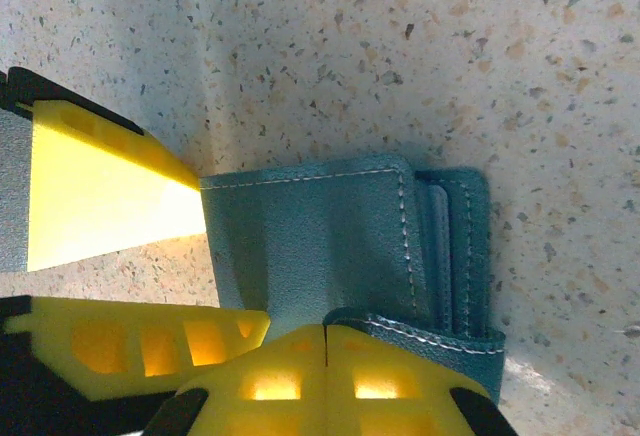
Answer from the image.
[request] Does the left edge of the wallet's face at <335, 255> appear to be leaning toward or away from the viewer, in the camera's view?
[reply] away
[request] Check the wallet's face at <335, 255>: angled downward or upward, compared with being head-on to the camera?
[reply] down
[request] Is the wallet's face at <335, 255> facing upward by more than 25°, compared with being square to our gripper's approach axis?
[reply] no
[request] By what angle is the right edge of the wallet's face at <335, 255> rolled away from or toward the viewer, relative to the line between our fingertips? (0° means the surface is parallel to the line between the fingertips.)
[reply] 28° toward
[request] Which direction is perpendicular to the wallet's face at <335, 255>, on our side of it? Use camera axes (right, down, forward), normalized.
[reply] [-0.49, 0.22, -0.85]
